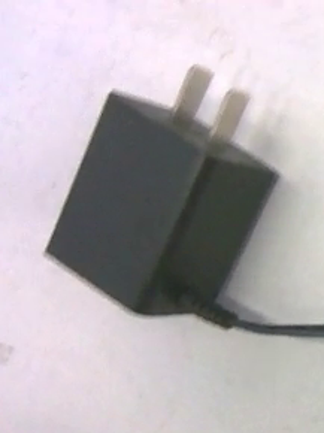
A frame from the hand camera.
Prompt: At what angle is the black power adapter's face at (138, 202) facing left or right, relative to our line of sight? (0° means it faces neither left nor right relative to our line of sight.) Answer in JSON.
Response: {"direction": "left", "degrees": 47}

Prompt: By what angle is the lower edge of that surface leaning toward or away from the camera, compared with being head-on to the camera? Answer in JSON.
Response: {"direction": "toward", "degrees": 3}

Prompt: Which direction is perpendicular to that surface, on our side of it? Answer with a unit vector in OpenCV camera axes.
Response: [-0.71, -0.03, -0.70]

